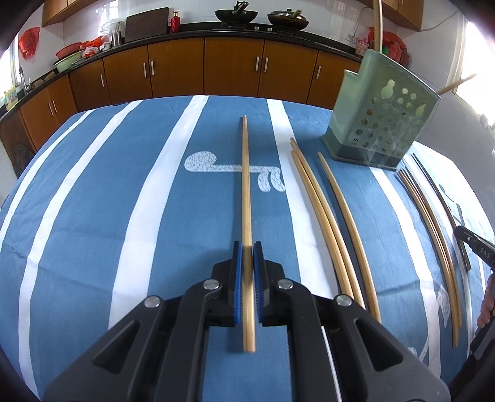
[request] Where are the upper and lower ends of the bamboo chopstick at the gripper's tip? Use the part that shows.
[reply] (x=244, y=115) and (x=249, y=352)
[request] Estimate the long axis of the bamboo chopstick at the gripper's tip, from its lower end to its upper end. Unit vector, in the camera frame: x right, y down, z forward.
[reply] (-0.02, -0.77, 0.64)
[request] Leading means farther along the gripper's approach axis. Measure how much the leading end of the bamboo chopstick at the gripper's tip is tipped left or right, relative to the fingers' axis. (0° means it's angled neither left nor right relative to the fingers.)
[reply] Left by 1°
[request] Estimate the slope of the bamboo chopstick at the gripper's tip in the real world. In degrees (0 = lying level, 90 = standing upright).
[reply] 1°
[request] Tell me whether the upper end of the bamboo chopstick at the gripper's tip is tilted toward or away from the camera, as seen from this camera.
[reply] Away
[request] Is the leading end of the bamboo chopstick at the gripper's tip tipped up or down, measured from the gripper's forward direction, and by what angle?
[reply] Up by 35°
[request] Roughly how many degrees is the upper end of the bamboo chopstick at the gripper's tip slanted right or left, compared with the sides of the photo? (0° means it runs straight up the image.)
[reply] Left by 1°
